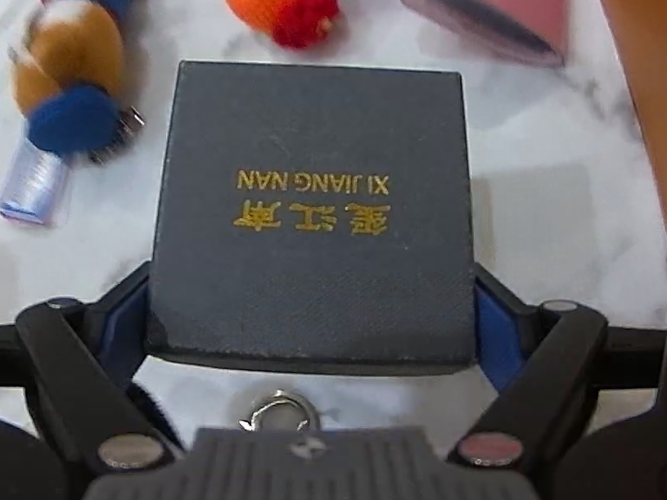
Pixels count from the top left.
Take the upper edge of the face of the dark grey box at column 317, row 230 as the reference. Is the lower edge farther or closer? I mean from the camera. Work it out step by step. Normal (right, down, forward): [0.04, -0.26, -0.96]
Result: Closer
